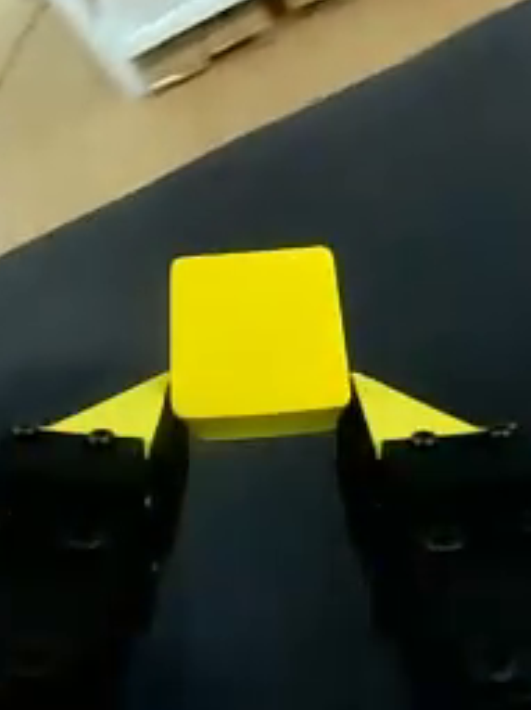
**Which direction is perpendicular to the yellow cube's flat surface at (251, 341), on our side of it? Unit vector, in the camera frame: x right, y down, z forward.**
[-0.05, -0.15, -0.99]

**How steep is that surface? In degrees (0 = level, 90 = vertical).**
18 deg

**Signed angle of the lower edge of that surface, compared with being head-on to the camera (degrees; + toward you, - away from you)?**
10

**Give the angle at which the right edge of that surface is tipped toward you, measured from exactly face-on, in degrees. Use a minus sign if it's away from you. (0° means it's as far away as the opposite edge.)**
4

